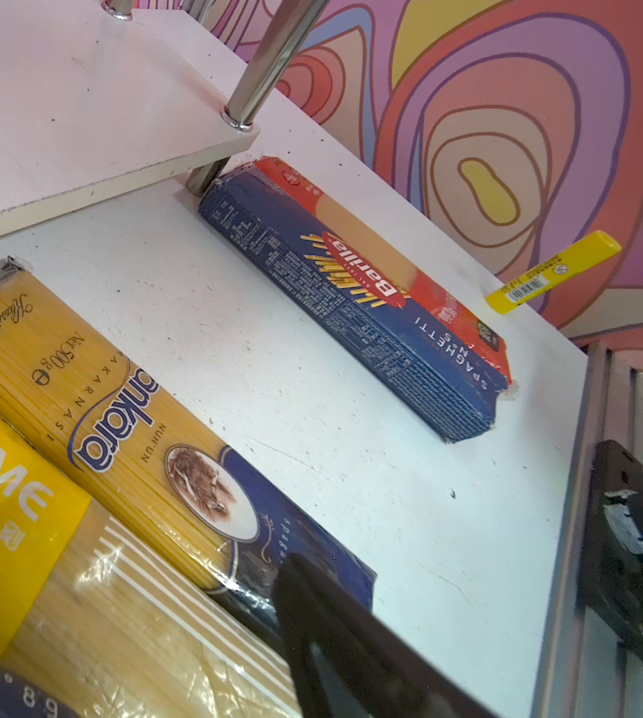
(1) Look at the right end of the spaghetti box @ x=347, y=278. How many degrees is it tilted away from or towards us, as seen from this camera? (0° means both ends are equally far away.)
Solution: Away by 9°
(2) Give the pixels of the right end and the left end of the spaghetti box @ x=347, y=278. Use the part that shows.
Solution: x=510, y=416 and x=222, y=172
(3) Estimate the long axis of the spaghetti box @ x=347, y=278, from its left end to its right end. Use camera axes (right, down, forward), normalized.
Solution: (0.69, 0.69, 0.21)
